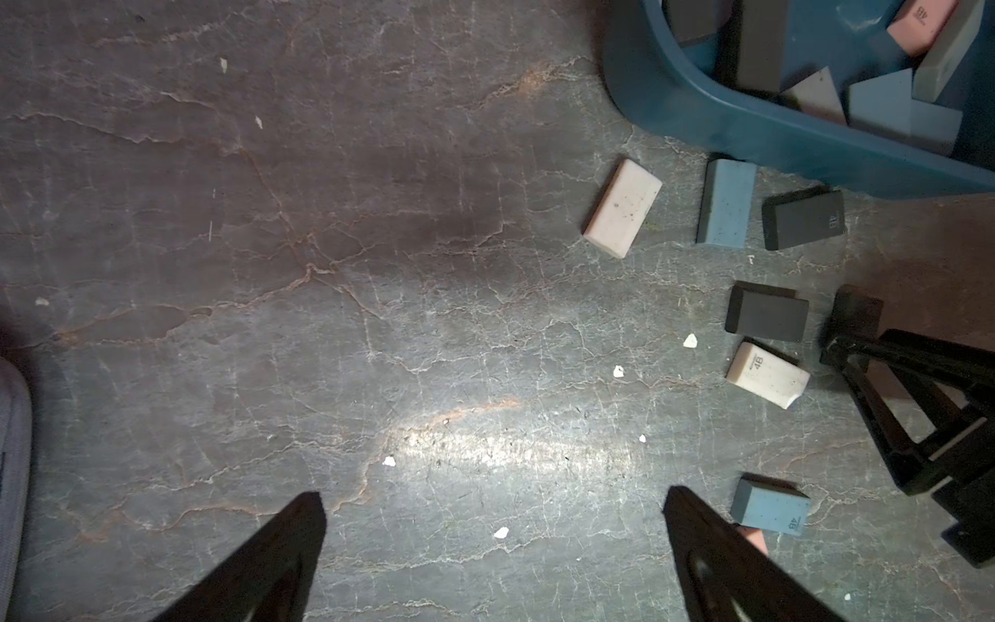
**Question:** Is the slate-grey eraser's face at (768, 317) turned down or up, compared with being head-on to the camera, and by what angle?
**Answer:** 9 degrees down

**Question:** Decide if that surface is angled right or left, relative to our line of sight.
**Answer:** Right

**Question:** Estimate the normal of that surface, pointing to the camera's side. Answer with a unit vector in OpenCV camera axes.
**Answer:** [0.11, 0.11, -0.99]

